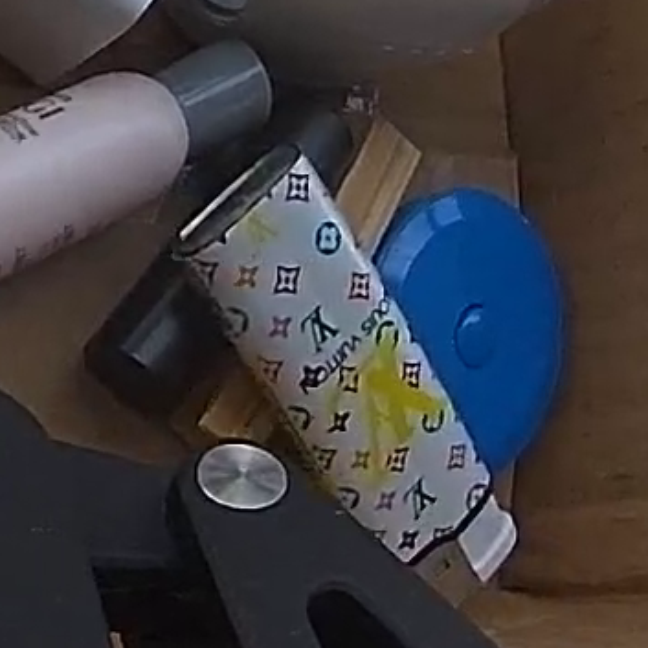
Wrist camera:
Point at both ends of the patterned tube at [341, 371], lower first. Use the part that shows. [453, 553] and [219, 191]
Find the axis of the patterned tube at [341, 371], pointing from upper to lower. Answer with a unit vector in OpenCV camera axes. [0.51, 0.73, 0.45]
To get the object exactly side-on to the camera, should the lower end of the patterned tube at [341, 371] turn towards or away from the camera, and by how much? turn it 31 degrees towards the camera
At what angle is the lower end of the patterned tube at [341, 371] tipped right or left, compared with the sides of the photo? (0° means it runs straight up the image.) 33 degrees right
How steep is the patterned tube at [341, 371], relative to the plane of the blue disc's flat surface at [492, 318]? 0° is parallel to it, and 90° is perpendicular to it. 6 degrees
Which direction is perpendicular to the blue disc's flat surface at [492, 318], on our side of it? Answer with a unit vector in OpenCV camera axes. [0.60, -0.07, -0.79]
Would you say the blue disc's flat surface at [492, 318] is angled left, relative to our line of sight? no
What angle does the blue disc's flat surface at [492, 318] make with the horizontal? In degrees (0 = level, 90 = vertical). 2 degrees
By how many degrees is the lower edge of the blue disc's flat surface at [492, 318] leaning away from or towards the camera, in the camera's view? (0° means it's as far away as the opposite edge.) 7 degrees towards the camera
